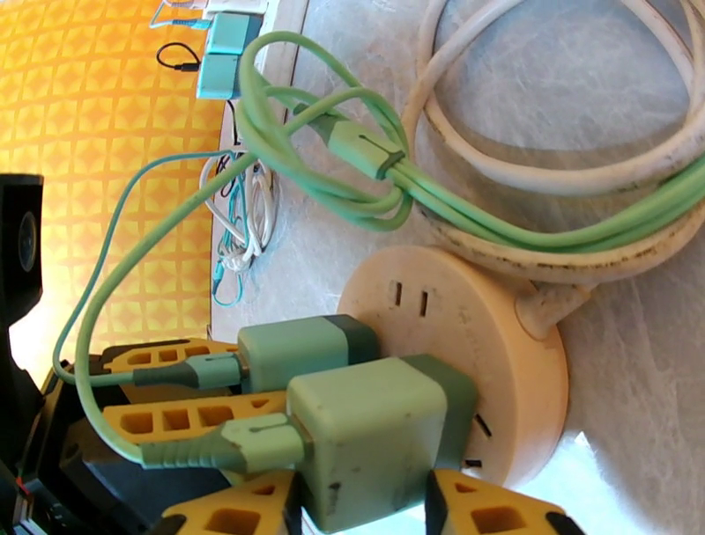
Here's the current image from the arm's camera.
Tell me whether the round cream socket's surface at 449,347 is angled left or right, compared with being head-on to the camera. Left
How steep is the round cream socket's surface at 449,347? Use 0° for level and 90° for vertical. 1 degree
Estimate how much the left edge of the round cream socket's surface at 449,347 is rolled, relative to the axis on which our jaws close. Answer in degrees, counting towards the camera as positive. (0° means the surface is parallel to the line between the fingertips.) -57
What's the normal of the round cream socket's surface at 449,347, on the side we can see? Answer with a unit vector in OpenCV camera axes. (-0.85, 0.05, -0.52)
